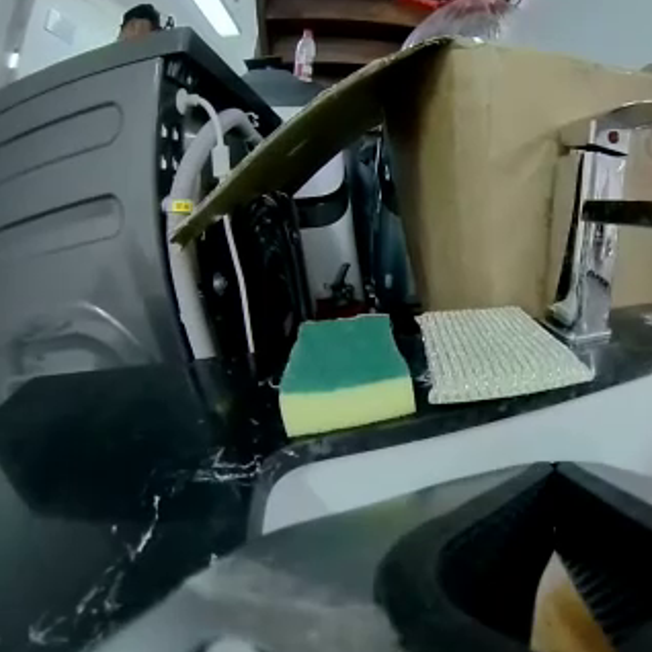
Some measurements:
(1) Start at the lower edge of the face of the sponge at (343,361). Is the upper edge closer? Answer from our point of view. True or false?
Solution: False.
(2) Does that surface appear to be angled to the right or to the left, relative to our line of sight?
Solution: Left.
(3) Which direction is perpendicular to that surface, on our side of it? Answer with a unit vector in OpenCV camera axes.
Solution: (-0.15, -0.92, -0.37)
